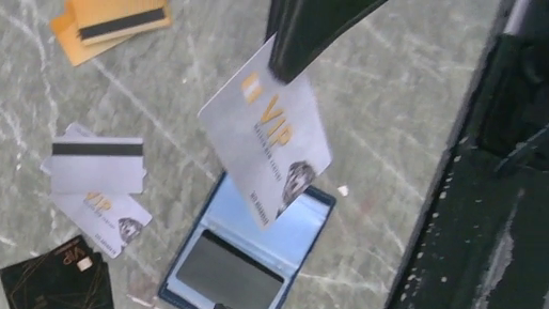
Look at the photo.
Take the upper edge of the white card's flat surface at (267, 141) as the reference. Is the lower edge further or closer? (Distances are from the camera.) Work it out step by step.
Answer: Normal (right, down, forward): [0.70, 0.29, -0.65]
Result: Further
